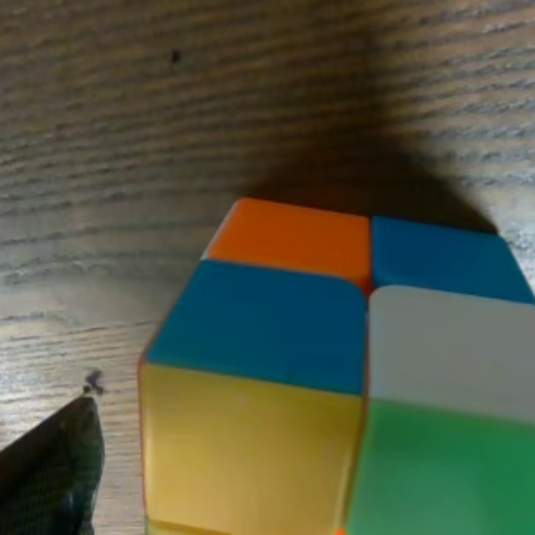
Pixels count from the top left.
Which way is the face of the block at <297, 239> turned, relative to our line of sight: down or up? up
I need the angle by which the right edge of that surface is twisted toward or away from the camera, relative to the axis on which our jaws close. away from the camera by 5°
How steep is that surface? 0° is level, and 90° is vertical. 87°
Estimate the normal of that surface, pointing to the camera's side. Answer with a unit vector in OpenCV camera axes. x=0.09, y=-0.85, z=-0.52
